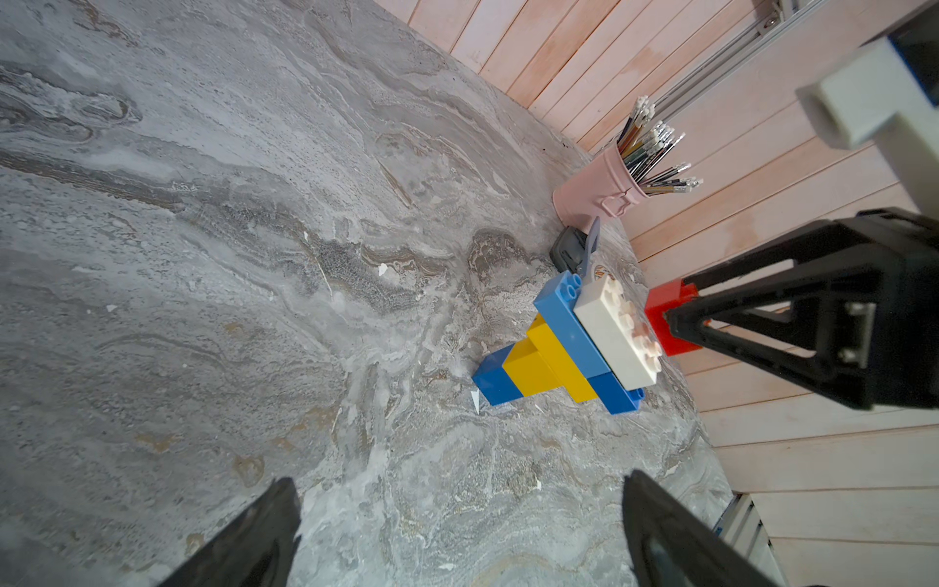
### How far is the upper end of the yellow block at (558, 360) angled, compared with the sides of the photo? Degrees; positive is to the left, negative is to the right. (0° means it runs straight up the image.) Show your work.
Ends: upper (530, 320); lower (588, 403)
Result: 35

